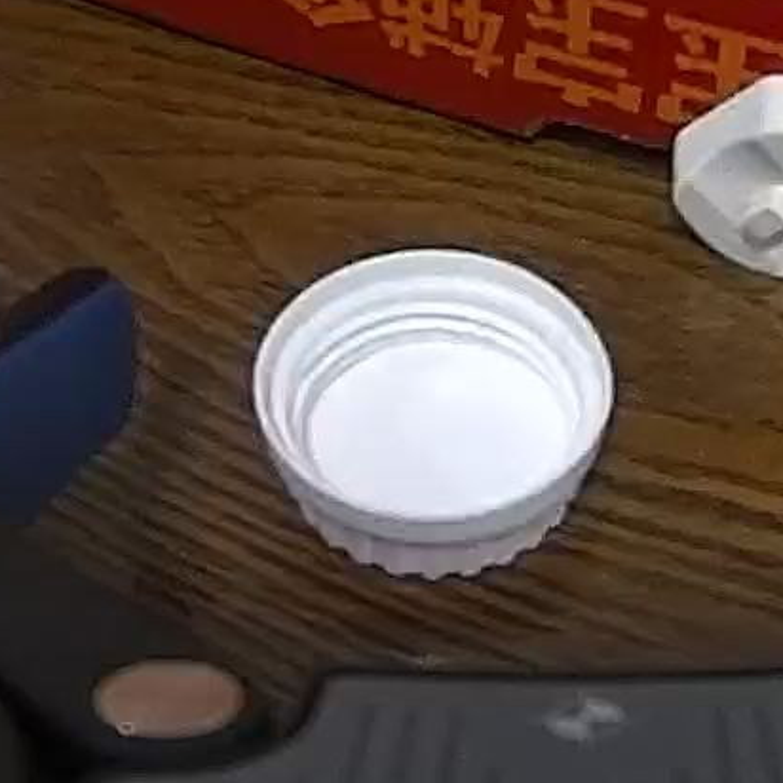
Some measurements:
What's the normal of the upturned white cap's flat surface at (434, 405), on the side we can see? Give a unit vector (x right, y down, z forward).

[-0.07, -0.55, -0.83]

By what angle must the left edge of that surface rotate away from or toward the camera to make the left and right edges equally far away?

Turn it toward the camera by 3 deg.

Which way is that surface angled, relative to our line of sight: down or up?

Up.

